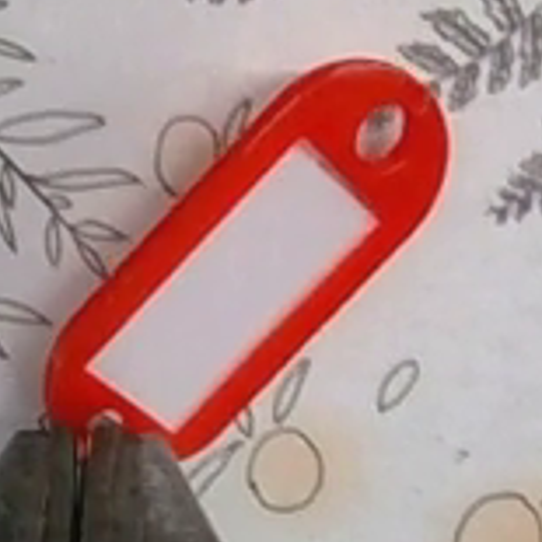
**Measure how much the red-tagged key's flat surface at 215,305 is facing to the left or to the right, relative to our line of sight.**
right by 10°

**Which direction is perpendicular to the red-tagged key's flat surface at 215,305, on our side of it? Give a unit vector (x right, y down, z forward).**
x=0.20, y=0.09, z=-0.98

